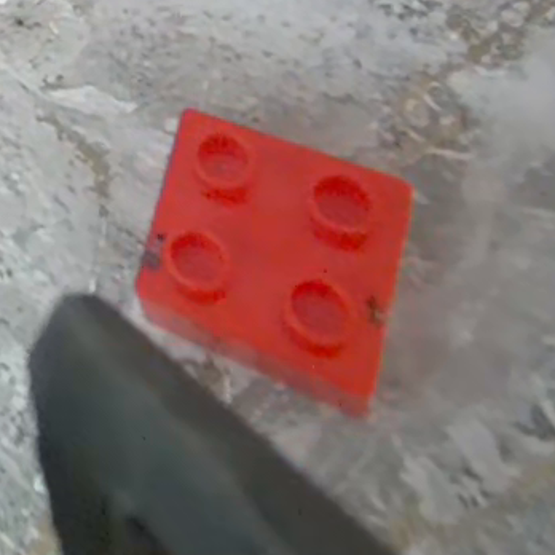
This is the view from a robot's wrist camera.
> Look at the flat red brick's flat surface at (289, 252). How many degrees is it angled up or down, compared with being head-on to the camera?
14° up.
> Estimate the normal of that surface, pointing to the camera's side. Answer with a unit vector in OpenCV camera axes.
(0.04, -0.22, -0.97)
